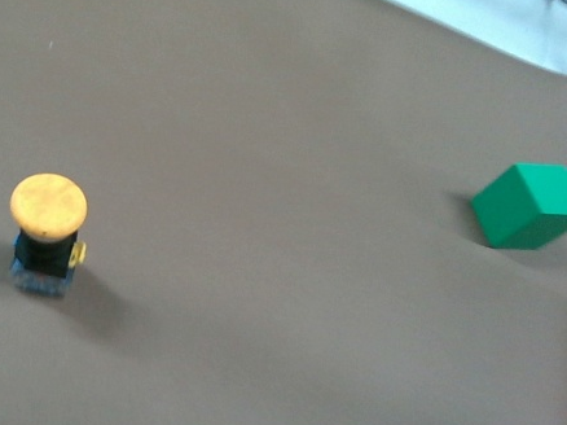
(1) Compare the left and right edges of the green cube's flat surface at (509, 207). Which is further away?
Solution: The left edge
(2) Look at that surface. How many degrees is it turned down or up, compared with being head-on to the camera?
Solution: 11 deg up
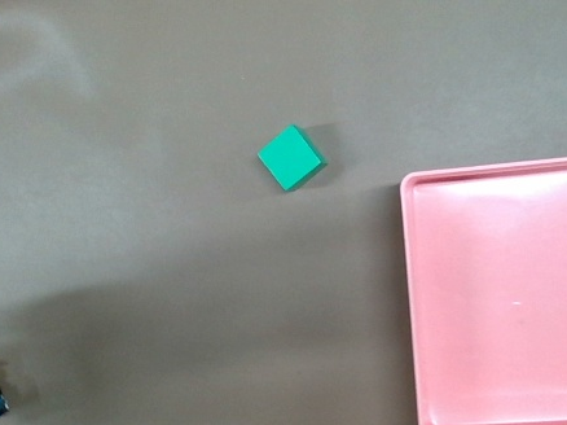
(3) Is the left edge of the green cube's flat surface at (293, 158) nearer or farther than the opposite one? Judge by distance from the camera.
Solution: Farther
